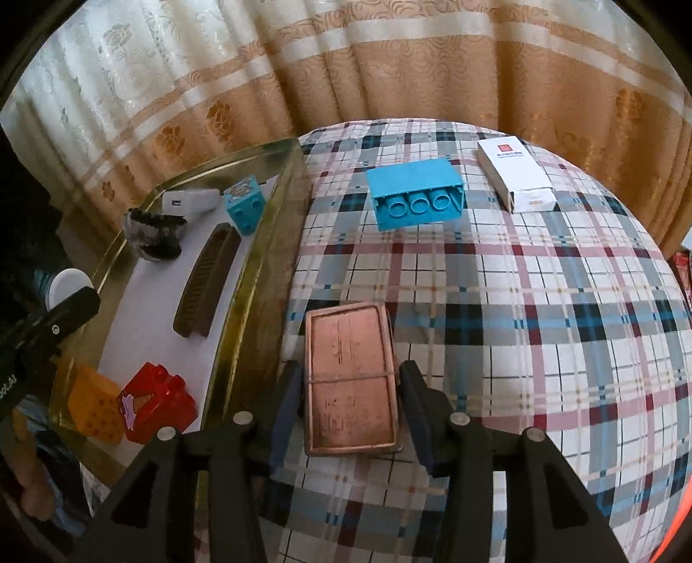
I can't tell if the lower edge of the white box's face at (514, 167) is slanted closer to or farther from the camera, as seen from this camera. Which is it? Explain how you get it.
Normal (right, down, forward): [-0.38, -0.50, -0.78]
Result: closer

